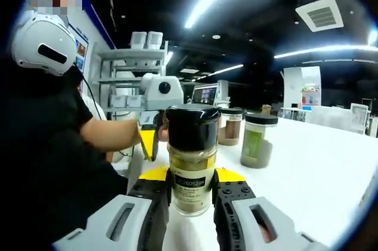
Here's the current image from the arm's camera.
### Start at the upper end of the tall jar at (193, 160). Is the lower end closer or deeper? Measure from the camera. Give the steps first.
Ends: lower (191, 216); upper (194, 104)
Axis, upper to lower (right, down, forward): x=-0.01, y=0.97, z=0.26
Result: deeper

